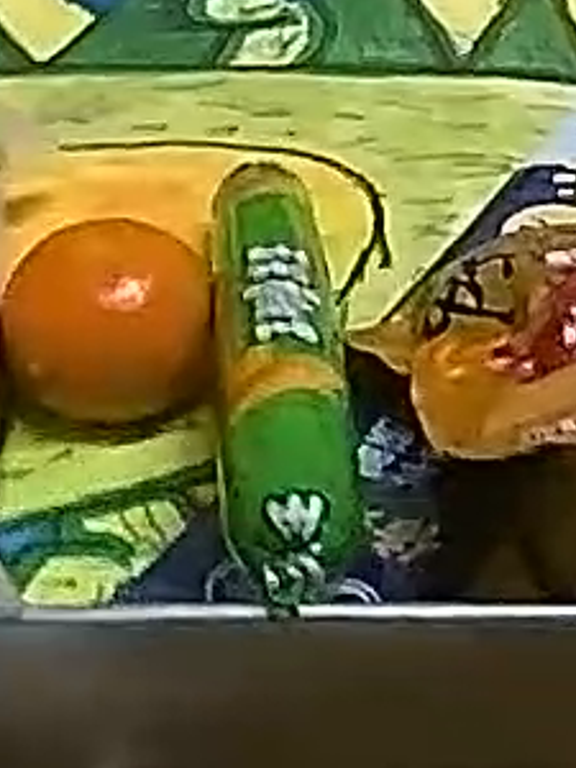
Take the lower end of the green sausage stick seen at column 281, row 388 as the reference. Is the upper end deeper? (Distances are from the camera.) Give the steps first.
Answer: Ends: upper column 257, row 167; lower column 299, row 610
Axis, lower to upper (right, down, forward): [-0.04, -0.46, 0.89]
Result: yes
